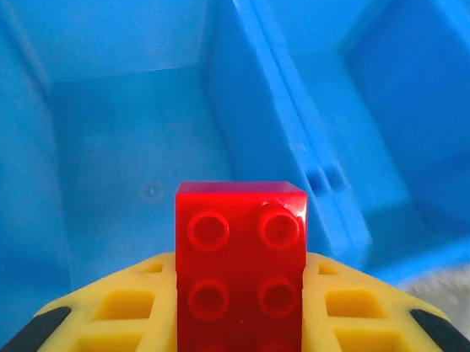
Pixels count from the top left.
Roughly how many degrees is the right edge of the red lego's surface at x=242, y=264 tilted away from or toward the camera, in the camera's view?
6° away
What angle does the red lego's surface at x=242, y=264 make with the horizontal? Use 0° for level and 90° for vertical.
24°
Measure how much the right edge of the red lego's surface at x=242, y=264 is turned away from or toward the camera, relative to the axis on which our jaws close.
5° away
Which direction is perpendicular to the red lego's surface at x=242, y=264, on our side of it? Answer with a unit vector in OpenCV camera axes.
x=0.07, y=0.05, z=-1.00
